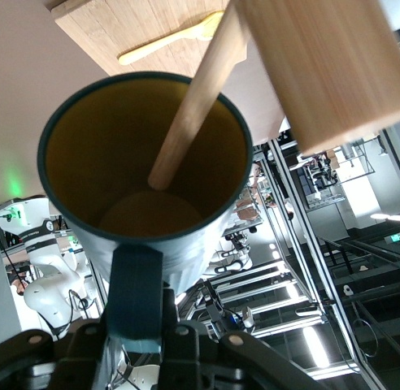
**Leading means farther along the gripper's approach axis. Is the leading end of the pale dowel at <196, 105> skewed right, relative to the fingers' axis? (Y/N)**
N

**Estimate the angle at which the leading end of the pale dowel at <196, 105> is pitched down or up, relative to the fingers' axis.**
35° down

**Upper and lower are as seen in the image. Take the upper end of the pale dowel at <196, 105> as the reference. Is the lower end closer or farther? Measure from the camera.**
farther

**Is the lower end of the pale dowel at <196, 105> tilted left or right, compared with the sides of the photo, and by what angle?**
26° left

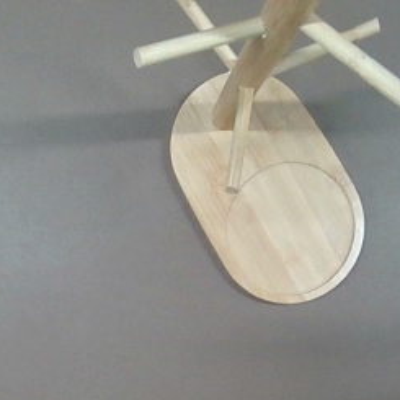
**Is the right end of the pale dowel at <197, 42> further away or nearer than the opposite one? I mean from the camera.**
further away

